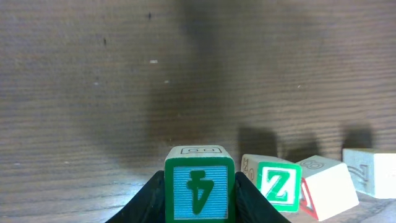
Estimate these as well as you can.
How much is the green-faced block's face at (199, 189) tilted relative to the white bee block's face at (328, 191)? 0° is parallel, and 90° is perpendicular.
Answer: 9 degrees
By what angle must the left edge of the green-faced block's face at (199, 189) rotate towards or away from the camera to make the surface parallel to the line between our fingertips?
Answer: 0 degrees
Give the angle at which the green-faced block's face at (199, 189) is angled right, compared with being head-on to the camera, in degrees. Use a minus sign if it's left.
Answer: 0
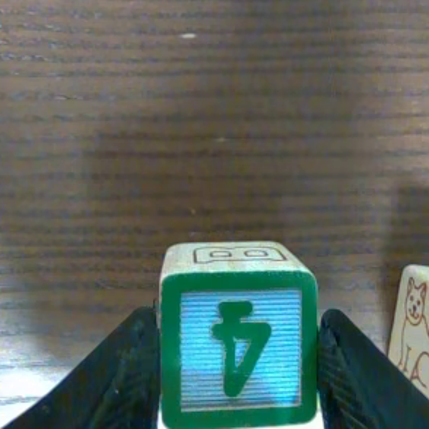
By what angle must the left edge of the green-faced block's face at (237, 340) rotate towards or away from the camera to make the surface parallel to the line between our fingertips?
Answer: turn it 4 degrees away from the camera
